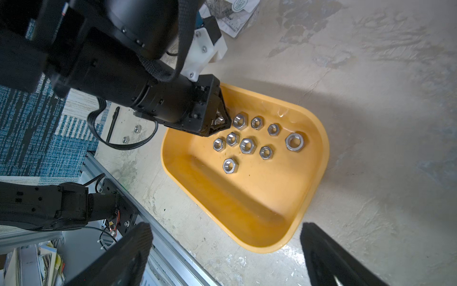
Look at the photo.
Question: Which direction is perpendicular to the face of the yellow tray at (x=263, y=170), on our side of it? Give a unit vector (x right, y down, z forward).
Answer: [-0.51, -0.17, -0.85]

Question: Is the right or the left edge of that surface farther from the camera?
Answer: The left edge

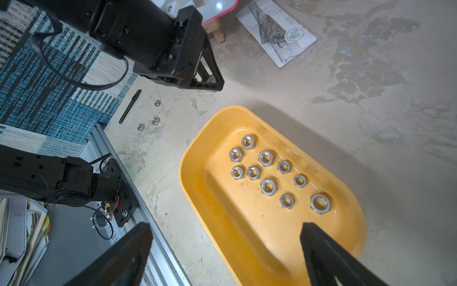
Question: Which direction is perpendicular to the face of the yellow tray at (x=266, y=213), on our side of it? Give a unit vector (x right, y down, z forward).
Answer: [-0.44, -0.28, -0.85]

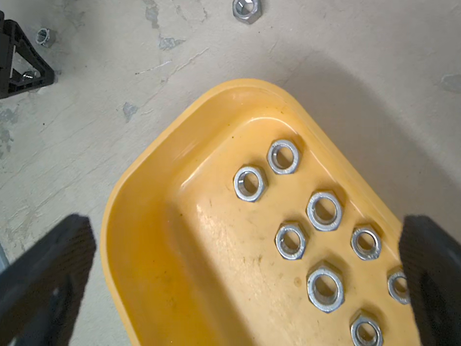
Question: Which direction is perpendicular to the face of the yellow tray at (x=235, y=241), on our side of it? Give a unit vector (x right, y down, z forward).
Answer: [-0.34, 0.05, -0.94]

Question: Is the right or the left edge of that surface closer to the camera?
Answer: The right edge

